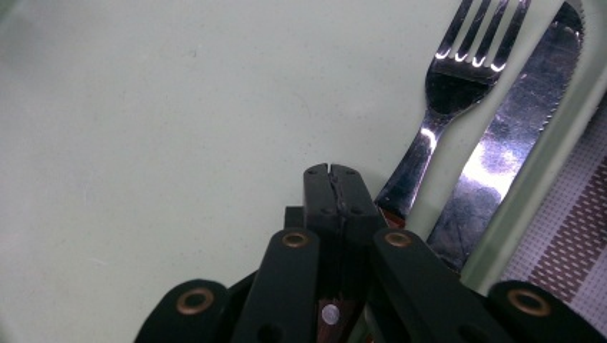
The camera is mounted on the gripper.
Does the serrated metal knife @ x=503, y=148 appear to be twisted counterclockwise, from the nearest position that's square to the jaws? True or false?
False
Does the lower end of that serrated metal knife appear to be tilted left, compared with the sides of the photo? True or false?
True
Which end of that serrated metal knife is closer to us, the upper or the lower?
The lower end
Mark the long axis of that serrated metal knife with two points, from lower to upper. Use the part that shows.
x=440, y=262 and x=586, y=1
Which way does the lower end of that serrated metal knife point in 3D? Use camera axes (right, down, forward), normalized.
x=-0.52, y=0.85, z=-0.09
